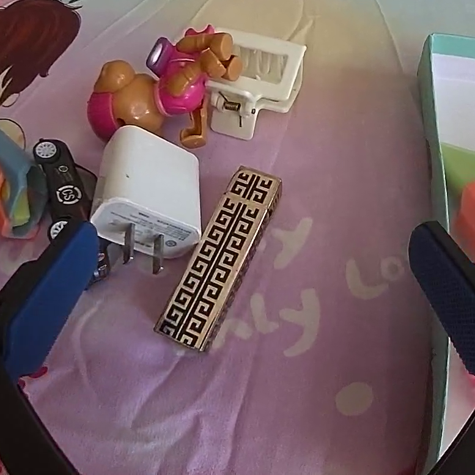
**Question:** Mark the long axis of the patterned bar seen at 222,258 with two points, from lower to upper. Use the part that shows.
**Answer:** 184,346 and 259,169

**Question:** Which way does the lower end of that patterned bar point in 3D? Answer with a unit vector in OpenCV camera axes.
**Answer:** (-0.36, 0.89, -0.27)

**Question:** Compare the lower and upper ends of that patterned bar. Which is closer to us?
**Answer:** the lower end

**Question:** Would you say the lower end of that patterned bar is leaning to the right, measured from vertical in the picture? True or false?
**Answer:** false

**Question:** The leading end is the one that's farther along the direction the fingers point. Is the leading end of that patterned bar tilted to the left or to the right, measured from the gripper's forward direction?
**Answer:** to the right

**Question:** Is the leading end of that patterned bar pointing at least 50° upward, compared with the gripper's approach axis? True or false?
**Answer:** false

